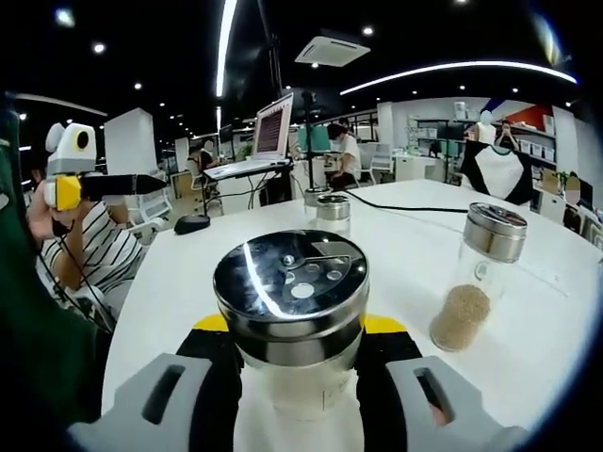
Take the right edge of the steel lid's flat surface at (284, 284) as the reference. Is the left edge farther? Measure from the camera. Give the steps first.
Normal (right, down, forward): (-0.11, -0.83, -0.55)
Result: Yes

